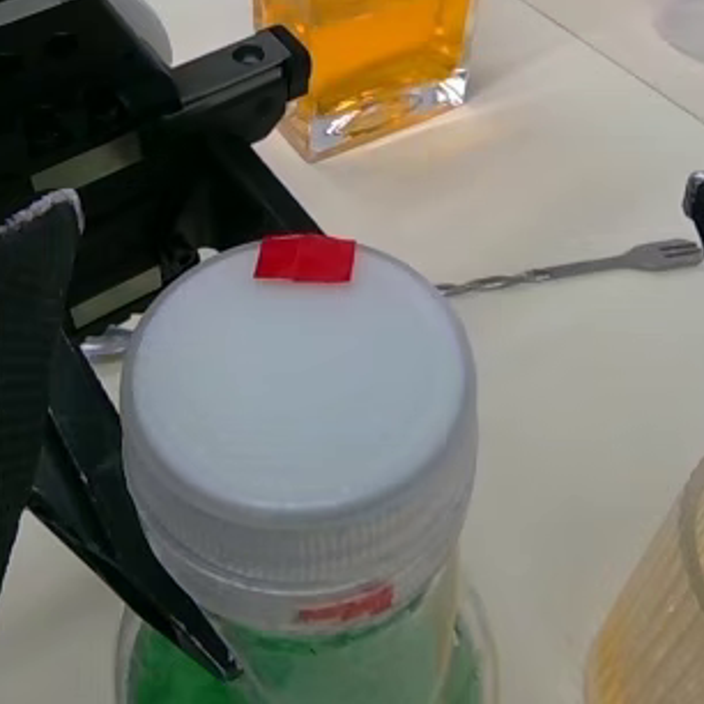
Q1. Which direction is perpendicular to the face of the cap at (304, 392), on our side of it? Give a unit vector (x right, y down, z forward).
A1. [-0.01, -0.56, -0.83]

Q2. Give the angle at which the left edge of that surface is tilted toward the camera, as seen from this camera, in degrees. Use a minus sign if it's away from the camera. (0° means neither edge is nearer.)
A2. -3

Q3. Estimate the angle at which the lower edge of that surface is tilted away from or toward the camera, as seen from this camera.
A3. 32° toward the camera

